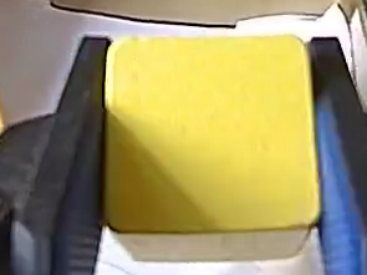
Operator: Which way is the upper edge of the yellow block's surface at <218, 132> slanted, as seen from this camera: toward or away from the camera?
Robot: away
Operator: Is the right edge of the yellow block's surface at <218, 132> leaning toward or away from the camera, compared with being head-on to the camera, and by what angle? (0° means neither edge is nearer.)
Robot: 0°
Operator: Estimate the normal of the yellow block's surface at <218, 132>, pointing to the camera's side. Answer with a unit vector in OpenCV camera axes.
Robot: x=-0.05, y=-0.21, z=-0.98
